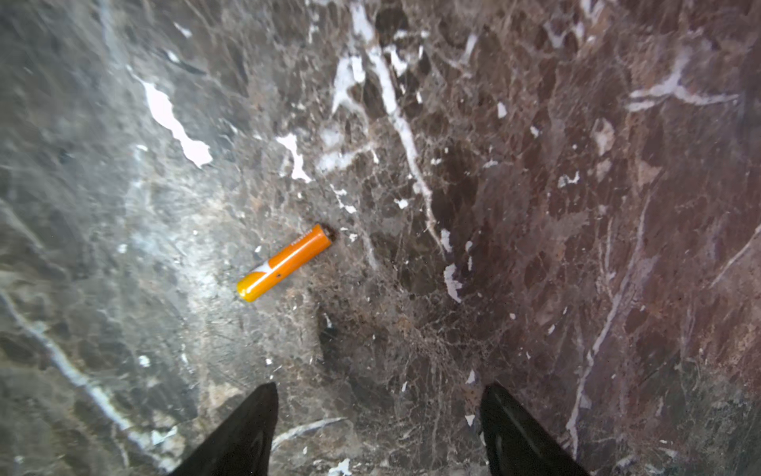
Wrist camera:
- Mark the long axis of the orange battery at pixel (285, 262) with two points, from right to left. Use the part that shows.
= (327, 233) and (240, 295)
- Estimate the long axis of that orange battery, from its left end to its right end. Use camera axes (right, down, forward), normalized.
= [0.83, -0.56, 0.07]
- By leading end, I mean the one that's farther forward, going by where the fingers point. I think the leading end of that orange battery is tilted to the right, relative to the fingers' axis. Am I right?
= yes
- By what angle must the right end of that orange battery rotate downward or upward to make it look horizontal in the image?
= turn it 36° downward
